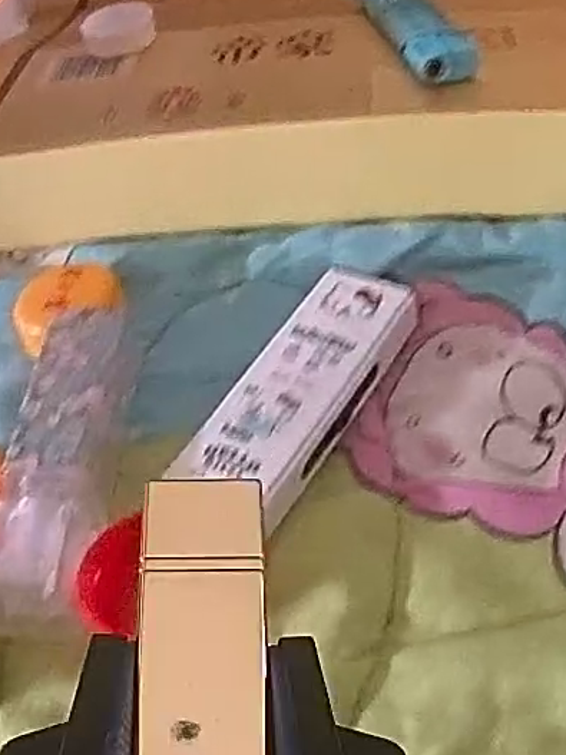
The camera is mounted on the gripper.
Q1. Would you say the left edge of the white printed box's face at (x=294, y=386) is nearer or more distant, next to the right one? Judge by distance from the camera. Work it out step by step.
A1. Normal (right, down, forward): [-0.16, -0.69, -0.70]
Result: More distant

